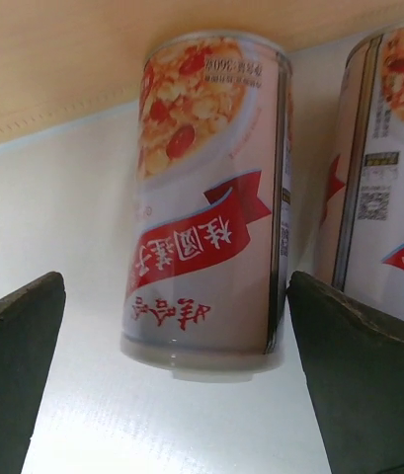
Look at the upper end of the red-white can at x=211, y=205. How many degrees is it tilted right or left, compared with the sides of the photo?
4° right

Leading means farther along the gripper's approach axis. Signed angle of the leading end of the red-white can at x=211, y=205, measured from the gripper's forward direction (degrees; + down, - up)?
-34

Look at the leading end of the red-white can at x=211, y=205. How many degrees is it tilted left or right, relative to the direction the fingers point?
5° right

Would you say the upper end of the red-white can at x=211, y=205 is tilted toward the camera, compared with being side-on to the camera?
nope

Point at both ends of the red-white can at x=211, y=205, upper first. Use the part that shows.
x=222, y=31 and x=200, y=367

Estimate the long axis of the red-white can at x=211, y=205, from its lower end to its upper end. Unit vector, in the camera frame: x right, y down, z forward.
[0.06, -0.99, 0.08]

